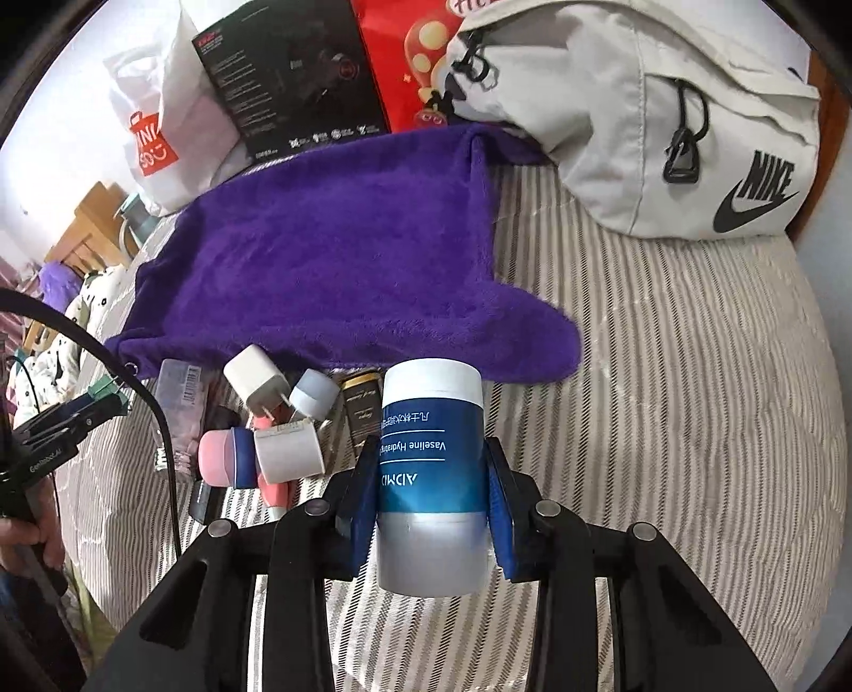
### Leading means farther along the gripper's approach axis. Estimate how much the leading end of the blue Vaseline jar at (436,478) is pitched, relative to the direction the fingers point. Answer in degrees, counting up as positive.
54

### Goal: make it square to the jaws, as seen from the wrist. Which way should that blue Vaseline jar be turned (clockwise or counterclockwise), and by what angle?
turn it counterclockwise by 1°

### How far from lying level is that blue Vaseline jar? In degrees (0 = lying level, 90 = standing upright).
3°

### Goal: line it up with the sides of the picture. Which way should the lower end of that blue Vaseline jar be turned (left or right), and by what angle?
turn it right by 1°

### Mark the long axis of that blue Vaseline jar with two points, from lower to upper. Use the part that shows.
(433,597) and (437,358)

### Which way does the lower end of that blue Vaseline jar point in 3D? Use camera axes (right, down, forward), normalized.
(-0.02, 0.91, -0.41)

